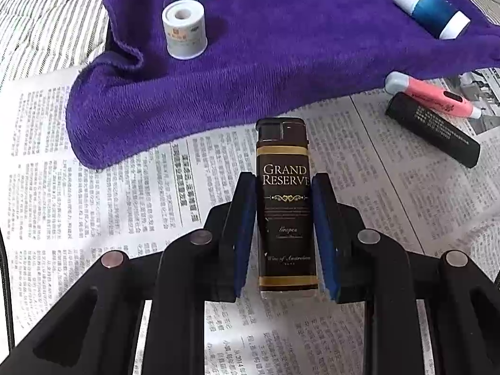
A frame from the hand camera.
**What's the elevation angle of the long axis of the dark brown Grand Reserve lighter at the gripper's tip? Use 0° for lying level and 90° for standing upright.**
4 degrees

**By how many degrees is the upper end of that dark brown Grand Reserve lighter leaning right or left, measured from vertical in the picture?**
Left by 2 degrees

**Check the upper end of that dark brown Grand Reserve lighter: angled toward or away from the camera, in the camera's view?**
Away

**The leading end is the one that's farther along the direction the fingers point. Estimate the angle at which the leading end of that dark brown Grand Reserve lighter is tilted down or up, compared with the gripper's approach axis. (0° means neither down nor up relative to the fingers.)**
Up by 44 degrees

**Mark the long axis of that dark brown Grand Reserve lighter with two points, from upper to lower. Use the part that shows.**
[281, 117] and [287, 296]

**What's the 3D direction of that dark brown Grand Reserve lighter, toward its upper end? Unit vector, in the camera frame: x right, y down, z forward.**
[0.01, -0.97, 0.25]

